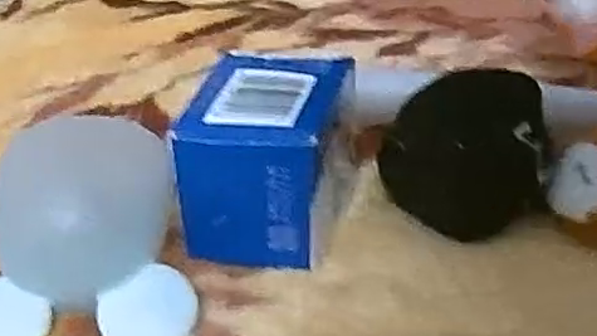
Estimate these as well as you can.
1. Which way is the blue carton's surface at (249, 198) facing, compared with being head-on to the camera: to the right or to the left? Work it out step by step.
Normal (right, down, forward): [-0.22, 0.45, -0.87]
Result: To the left.
